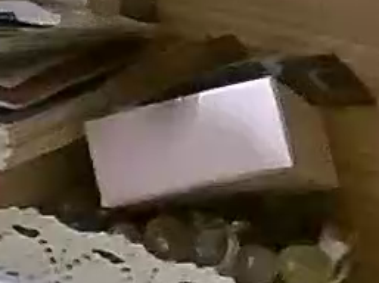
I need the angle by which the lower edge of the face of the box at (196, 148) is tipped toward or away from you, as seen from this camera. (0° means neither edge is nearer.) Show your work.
Normal (right, down, forward): x=-0.35, y=-0.03, z=-0.94
Result: 2 degrees toward.
